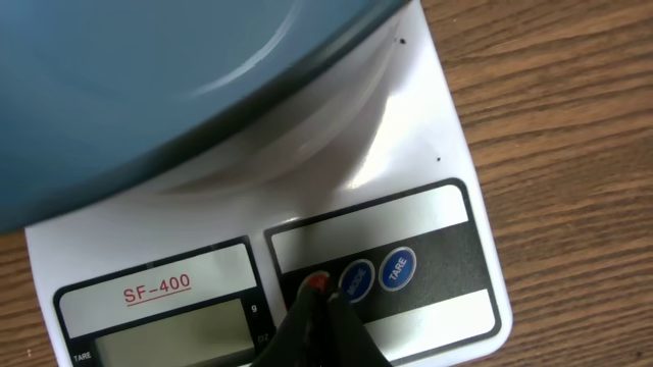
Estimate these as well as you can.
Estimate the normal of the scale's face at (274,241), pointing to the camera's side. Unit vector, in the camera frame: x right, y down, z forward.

(0.01, 0.01, -1.00)

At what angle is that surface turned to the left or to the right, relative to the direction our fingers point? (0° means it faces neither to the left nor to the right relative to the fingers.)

To the right by 1 deg.

